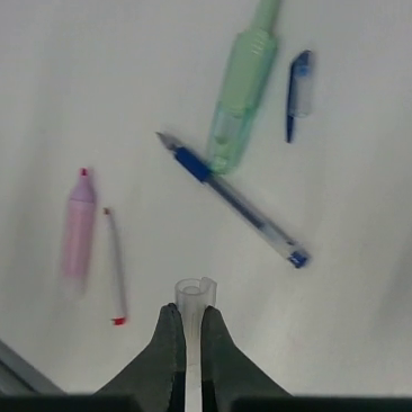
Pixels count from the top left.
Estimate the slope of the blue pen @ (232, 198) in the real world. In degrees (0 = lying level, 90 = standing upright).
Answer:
2 degrees.
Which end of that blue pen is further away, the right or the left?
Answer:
Left.
